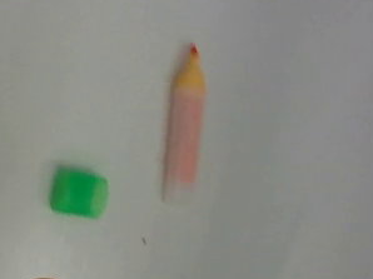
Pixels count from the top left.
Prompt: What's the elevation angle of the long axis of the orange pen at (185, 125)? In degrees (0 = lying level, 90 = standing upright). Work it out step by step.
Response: Ends: upper (193, 45); lower (177, 199)
Axis, lower to upper (right, down, forward): (0.07, -0.99, -0.10)
Up: (0.74, 0.05, -0.67)
Result: 4°

